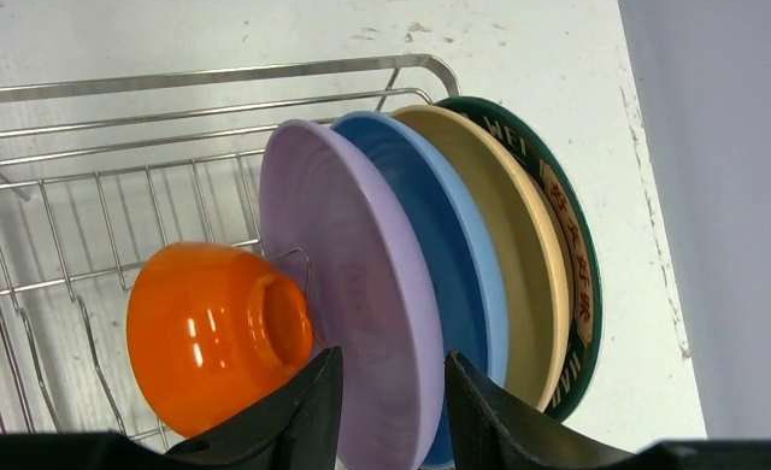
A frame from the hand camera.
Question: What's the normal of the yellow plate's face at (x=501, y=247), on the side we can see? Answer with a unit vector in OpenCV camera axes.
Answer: [-0.81, 0.13, -0.57]

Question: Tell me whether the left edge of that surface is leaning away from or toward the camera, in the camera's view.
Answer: away

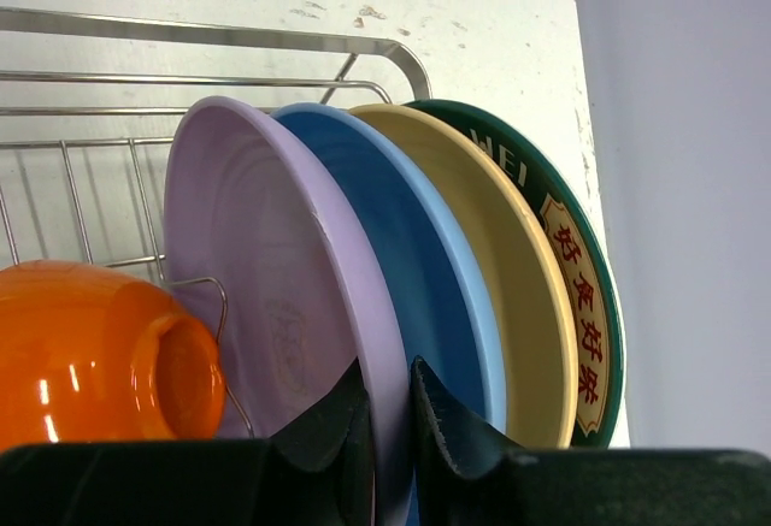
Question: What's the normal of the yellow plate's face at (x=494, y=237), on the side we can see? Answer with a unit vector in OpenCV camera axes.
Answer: [-0.71, 0.13, -0.70]

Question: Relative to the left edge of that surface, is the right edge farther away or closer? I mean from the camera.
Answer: closer

